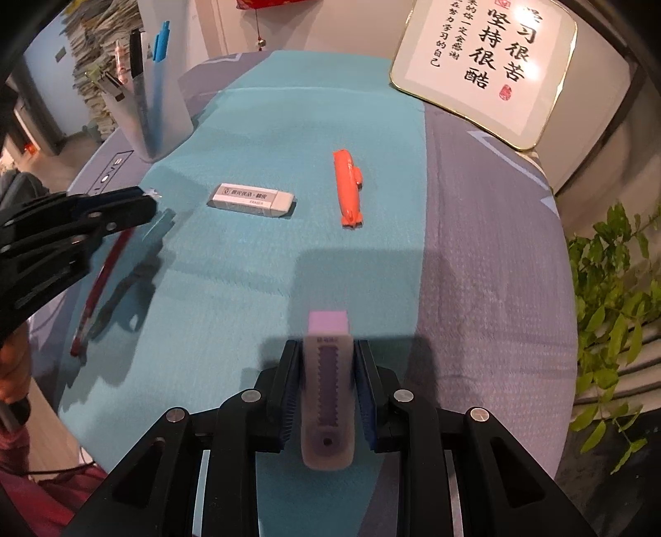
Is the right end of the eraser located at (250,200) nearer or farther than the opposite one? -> Nearer.
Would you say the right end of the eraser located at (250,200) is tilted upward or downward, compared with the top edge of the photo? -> Downward.
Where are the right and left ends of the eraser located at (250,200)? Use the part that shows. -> (292,208) and (209,194)
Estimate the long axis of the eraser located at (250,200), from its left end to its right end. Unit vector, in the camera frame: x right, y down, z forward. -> (0.97, 0.24, -0.07)
